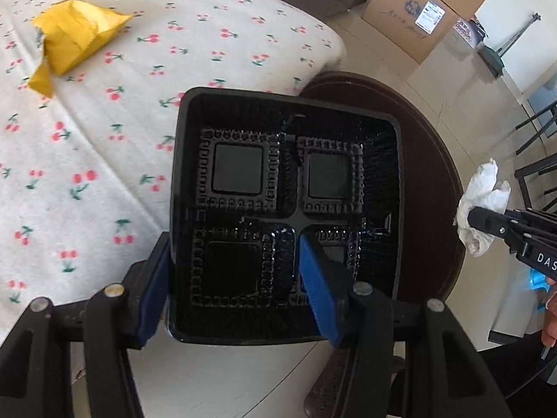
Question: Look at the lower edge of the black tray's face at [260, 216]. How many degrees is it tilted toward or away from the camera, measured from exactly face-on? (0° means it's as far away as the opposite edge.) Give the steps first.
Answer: Normal (right, down, forward): x=0.27, y=-0.05, z=-0.96
Result: 1 degree toward the camera

